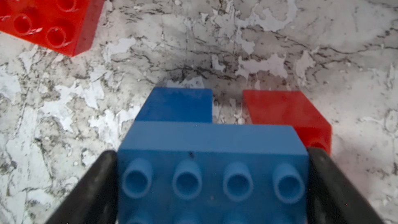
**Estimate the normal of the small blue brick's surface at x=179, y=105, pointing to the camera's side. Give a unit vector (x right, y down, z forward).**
x=0.04, y=-0.91, z=-0.41

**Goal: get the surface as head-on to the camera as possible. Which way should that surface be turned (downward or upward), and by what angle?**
turn it 67 deg down

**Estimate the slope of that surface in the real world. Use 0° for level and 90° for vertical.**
88 deg

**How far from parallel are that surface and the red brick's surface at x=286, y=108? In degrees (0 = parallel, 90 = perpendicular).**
2 deg

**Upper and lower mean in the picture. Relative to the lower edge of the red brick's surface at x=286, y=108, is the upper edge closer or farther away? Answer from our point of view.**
farther away

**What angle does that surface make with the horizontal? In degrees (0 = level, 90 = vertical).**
88 deg

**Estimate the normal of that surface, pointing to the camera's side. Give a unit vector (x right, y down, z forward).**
x=0.01, y=-0.91, z=-0.42

